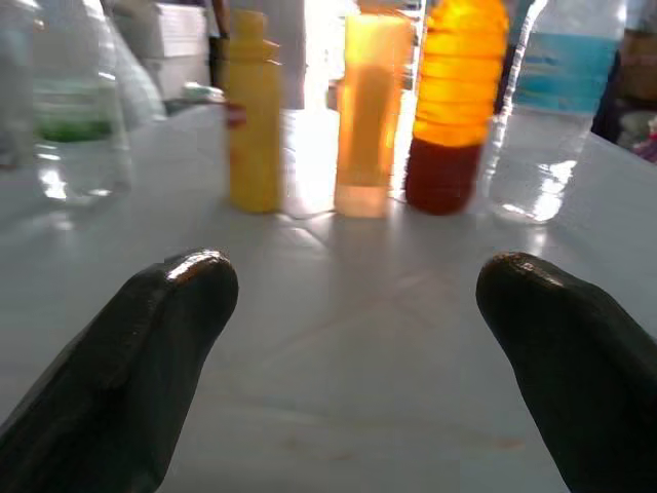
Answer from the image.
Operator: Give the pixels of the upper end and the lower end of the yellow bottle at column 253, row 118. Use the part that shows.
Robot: column 250, row 11 and column 256, row 212
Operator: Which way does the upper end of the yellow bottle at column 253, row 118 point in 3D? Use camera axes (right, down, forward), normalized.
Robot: (0.05, -0.89, -0.45)
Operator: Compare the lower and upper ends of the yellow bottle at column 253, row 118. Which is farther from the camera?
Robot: the lower end
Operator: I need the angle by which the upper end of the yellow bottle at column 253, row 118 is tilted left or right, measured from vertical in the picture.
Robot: 2 degrees left
